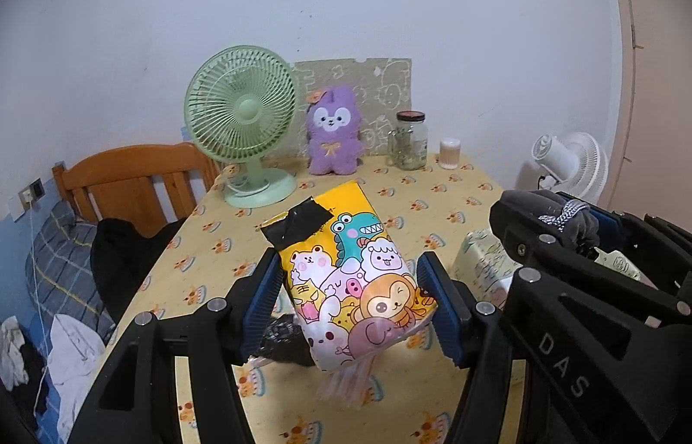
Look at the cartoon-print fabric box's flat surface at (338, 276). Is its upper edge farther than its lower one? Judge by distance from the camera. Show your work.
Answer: Normal (right, down, forward): (-0.18, -0.49, -0.85)
Result: Yes.
